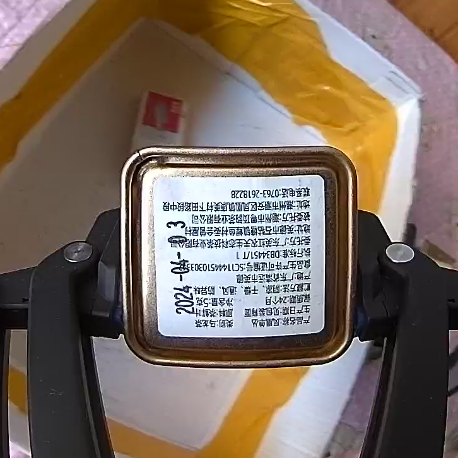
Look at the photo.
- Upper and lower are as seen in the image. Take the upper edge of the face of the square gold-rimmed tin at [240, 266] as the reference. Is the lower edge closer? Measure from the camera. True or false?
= False.
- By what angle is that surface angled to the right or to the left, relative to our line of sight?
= 4° right.
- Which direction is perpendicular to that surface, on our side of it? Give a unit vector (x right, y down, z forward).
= (0.03, 0.11, -0.99)
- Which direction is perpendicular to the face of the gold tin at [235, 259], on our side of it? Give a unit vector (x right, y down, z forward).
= (0.03, 0.11, -0.99)
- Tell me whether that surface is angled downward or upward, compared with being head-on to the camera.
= Down.
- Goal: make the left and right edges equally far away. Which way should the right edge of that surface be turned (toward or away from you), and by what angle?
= Turn it 3° toward me.
